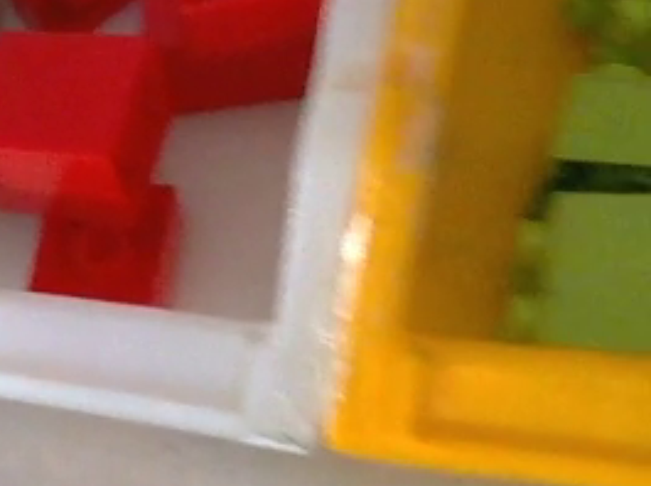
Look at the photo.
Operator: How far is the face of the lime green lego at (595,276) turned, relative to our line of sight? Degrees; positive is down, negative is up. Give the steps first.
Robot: Normal (right, down, forward): [-0.04, -0.42, -0.91]
Result: -23
